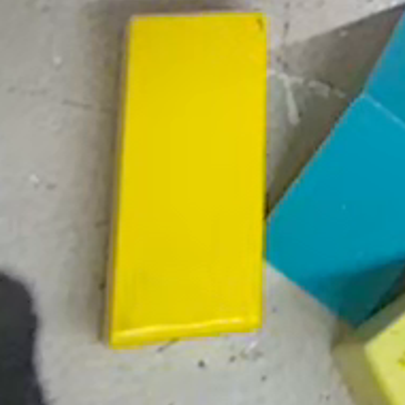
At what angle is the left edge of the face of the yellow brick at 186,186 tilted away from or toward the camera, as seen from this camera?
toward the camera by 6 deg
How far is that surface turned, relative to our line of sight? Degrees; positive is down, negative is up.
-6
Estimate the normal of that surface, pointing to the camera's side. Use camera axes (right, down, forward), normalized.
[0.12, -0.10, -0.99]
